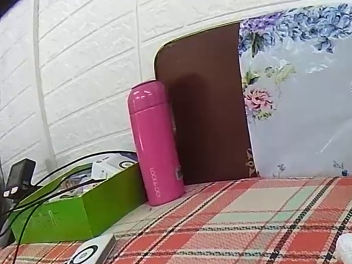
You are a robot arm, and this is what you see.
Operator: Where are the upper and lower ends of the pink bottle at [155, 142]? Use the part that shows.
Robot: [145, 81] and [169, 202]
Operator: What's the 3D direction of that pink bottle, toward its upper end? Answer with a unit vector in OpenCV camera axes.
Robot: x=-0.24, y=-0.97, z=-0.05
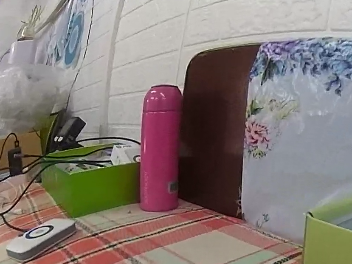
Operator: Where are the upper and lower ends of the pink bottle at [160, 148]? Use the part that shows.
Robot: [165, 85] and [159, 211]
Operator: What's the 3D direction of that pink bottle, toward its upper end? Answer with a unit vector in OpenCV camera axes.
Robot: x=0.03, y=-1.00, z=-0.01
